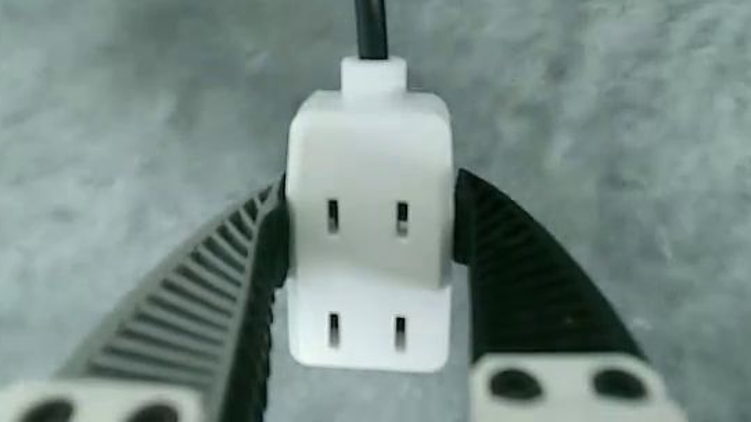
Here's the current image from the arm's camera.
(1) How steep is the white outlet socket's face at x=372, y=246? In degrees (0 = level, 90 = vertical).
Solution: 4°.
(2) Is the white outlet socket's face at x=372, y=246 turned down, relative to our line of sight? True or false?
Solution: True.
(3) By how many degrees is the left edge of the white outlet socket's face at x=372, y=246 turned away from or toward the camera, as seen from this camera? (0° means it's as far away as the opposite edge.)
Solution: Away by 6°.
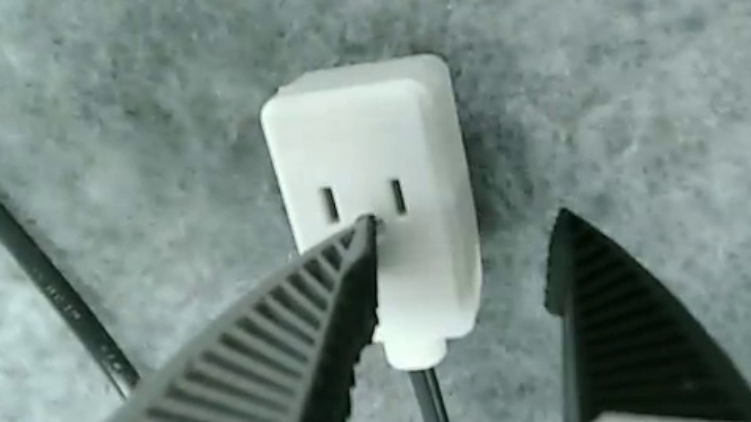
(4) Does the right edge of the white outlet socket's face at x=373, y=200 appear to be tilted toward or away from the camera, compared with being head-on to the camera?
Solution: Toward.
